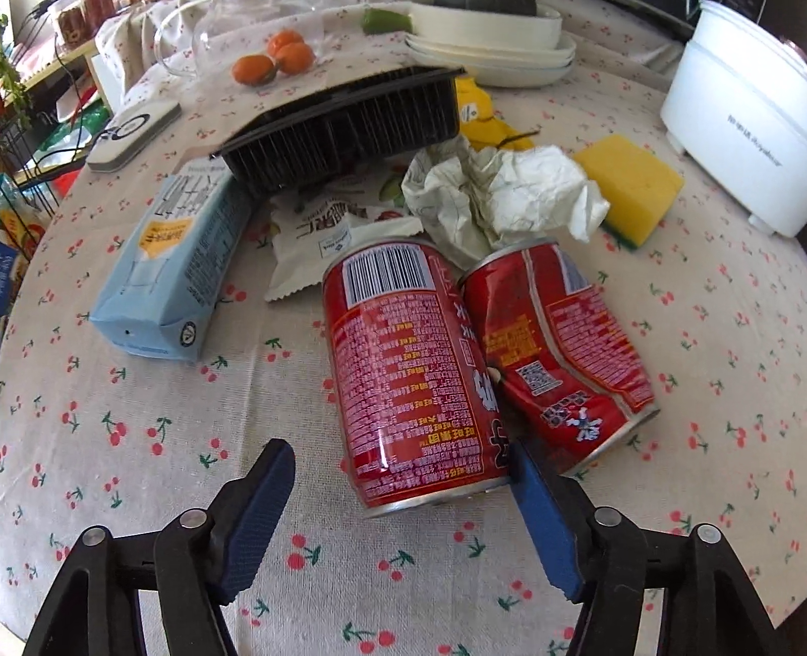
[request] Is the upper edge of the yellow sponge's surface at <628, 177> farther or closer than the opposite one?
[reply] Farther.
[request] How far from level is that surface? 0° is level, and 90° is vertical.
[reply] 1 degree.
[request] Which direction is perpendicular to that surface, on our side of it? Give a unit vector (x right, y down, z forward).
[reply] (0.06, -0.47, -0.88)
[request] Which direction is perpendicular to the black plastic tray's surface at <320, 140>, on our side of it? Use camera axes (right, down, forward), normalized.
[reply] (0.18, 0.76, -0.63)
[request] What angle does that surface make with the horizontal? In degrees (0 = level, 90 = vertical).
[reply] 79 degrees.
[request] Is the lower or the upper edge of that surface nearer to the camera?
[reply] Upper.
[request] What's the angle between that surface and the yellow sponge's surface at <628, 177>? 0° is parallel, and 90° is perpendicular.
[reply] 78 degrees.
